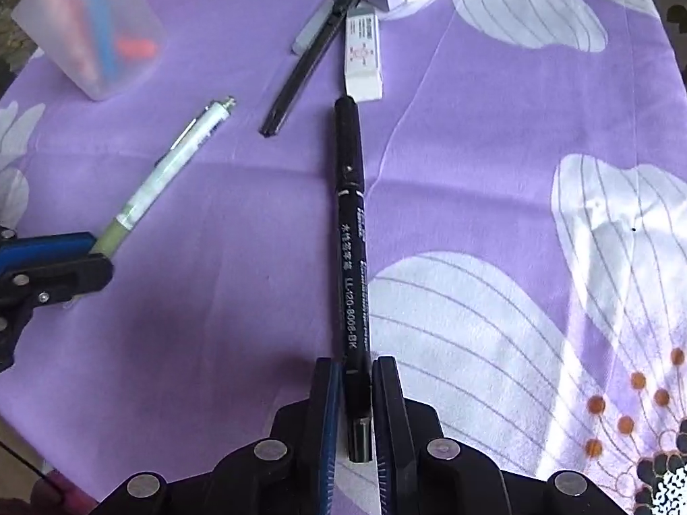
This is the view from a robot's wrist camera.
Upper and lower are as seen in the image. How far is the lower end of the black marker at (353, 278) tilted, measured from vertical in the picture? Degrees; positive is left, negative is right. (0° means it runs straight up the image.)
-2
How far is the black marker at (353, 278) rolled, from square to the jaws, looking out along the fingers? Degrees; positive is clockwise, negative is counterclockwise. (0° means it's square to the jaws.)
-3
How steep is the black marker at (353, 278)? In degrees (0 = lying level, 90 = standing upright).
1°.
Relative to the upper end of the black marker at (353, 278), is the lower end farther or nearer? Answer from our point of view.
Nearer.
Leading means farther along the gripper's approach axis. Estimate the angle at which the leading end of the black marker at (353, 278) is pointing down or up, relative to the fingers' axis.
54° up.
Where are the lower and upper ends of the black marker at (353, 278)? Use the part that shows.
(360, 462) and (347, 94)
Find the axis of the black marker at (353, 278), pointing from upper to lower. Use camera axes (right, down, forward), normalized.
x=0.03, y=0.93, z=-0.37
